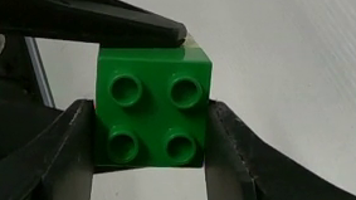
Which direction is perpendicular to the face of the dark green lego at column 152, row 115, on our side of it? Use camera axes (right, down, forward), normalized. [0.07, 0.25, -0.97]
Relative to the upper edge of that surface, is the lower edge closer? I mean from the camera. no
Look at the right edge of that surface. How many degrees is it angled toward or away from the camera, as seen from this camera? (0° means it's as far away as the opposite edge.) away from the camera by 1°
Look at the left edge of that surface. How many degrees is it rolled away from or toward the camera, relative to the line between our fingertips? toward the camera by 2°
